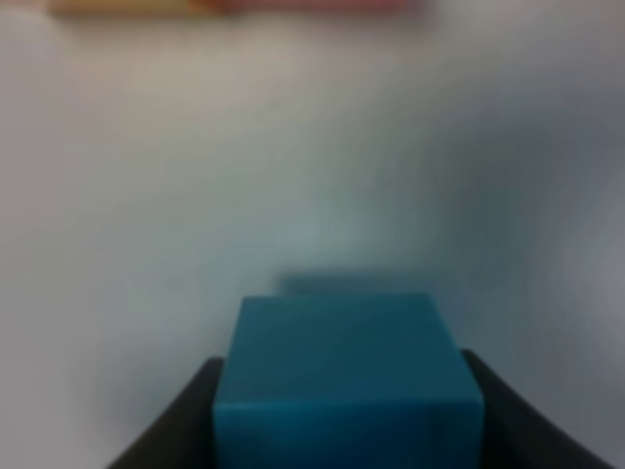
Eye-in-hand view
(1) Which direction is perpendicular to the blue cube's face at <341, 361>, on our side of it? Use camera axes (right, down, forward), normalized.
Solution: x=0.01, y=-0.94, z=-0.35
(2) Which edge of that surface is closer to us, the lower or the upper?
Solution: lower
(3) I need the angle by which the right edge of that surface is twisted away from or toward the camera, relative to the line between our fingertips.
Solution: toward by 1 degree
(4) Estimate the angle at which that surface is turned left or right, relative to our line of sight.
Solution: right by 3 degrees
